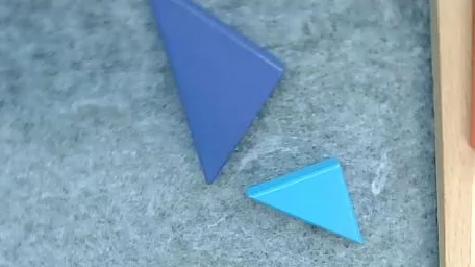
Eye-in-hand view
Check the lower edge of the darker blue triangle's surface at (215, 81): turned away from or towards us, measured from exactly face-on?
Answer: Away
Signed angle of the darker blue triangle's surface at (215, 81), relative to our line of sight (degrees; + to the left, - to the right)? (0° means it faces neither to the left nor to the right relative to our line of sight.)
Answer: 3
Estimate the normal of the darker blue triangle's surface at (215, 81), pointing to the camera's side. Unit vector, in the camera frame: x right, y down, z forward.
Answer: (-0.02, 0.36, -0.93)
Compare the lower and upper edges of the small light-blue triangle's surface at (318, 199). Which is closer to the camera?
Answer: Upper
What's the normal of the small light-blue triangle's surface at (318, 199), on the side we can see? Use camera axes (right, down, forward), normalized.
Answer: (-0.03, 0.31, -0.95)
